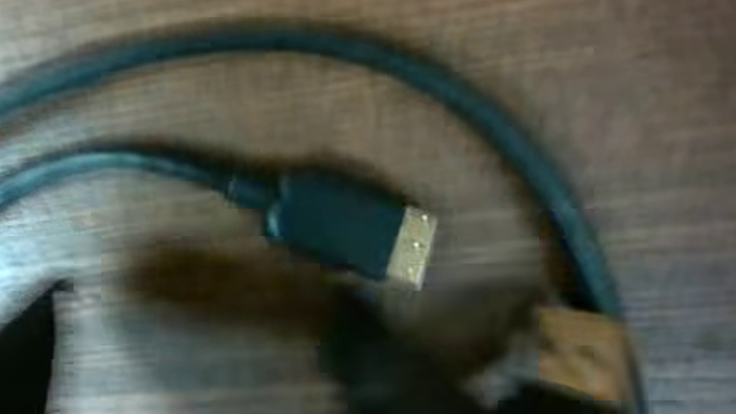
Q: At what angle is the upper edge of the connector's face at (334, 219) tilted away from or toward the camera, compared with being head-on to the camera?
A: 9° toward
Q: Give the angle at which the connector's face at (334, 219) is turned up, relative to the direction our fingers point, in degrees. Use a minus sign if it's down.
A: 27
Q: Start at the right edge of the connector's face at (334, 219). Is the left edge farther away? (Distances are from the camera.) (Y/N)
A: N
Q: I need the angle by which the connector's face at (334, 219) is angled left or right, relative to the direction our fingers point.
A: 5° left
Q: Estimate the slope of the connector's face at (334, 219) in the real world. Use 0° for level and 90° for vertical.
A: 4°
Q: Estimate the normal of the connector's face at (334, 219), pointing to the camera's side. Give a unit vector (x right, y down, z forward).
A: x=0.20, y=0.14, z=-0.97
